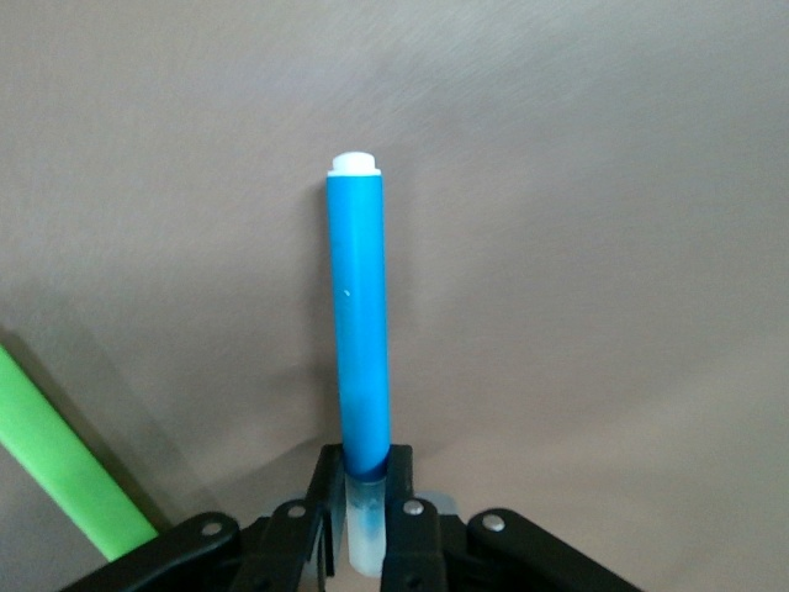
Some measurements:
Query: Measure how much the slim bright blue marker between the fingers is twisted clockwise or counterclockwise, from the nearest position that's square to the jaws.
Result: 1° CCW
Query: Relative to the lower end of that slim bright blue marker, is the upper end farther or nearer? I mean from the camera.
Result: nearer
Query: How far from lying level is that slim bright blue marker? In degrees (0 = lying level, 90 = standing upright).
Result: 1°
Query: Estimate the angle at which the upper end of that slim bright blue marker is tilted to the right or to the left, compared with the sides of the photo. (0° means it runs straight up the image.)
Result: 3° left
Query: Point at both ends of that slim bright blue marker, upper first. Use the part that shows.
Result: column 351, row 152 and column 371, row 575
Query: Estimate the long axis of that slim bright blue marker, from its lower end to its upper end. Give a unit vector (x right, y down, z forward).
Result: (-0.03, -0.98, -0.21)
